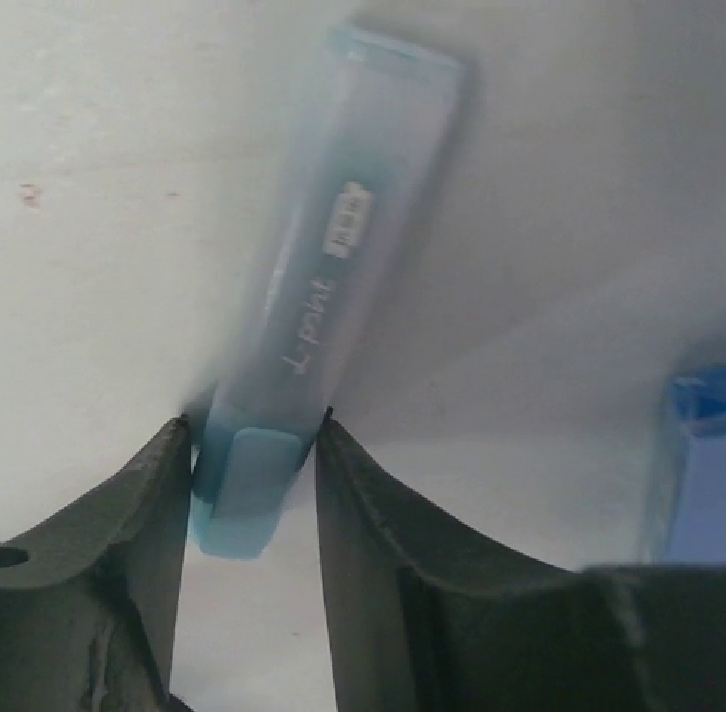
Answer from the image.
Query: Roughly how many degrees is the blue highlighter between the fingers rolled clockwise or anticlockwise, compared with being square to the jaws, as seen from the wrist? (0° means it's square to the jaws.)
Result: clockwise by 19°
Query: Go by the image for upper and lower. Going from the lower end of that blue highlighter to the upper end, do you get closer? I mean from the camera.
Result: yes
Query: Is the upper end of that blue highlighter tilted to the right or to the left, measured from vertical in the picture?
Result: right
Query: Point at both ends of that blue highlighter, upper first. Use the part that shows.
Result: (413,43) and (209,553)
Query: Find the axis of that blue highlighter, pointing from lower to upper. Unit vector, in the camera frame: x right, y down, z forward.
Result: (0.38, -0.83, -0.41)
